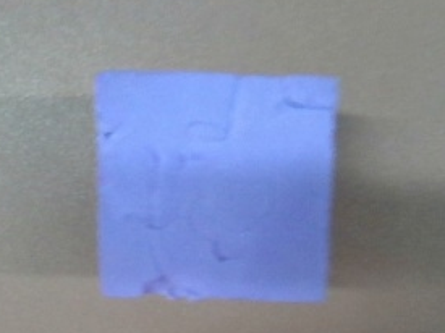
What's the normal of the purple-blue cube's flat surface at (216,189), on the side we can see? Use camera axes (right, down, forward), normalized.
[0.02, -0.01, -1.00]
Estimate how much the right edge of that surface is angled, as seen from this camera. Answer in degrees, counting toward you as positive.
0
